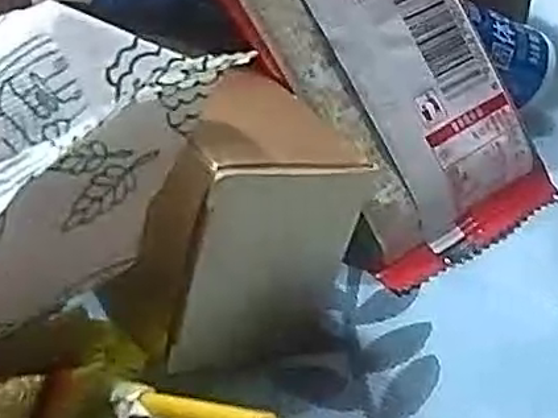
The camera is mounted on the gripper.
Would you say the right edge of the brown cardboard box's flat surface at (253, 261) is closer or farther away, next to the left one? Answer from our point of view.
farther away
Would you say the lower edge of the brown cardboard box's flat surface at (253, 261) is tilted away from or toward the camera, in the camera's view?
away
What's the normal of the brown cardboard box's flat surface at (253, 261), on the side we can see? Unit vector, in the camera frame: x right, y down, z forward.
[0.50, 0.50, -0.71]
